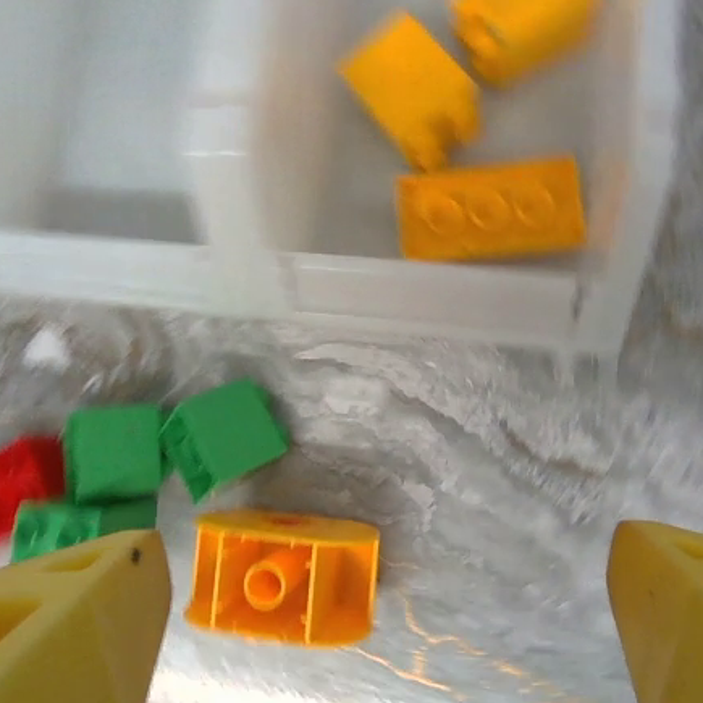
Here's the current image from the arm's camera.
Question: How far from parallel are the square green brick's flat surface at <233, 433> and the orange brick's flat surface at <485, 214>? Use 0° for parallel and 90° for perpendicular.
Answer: 47°

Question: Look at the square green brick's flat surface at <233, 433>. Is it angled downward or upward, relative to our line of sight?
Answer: upward

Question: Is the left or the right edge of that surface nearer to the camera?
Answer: the left edge

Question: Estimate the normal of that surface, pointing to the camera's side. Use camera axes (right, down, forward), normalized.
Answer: (0.45, -0.44, -0.78)

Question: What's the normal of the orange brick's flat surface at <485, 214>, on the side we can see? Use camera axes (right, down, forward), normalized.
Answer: (-0.22, -0.07, -0.97)

